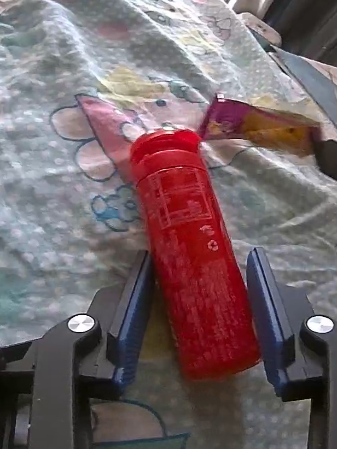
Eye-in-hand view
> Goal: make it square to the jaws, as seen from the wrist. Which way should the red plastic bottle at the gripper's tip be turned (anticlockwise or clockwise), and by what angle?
Turn it clockwise by 19°
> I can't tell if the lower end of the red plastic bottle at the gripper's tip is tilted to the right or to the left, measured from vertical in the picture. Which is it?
Right
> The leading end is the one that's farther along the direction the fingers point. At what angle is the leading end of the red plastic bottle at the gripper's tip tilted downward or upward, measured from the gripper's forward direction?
Up by 50°
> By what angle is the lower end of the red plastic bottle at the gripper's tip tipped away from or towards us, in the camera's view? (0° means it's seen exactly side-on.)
Towards by 14°
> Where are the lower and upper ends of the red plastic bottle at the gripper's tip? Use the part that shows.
x=226, y=376 and x=161, y=130
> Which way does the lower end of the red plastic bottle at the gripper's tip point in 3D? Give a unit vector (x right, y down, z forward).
(0.22, 0.93, -0.31)
